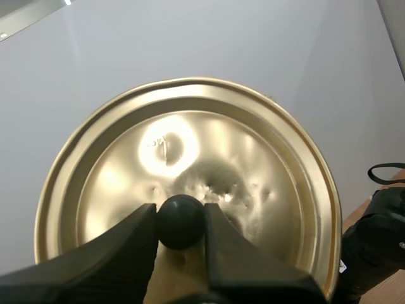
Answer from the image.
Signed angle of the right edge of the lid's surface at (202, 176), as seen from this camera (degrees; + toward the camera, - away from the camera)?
5
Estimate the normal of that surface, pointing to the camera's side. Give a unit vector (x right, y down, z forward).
x=-0.08, y=-0.17, z=-0.98
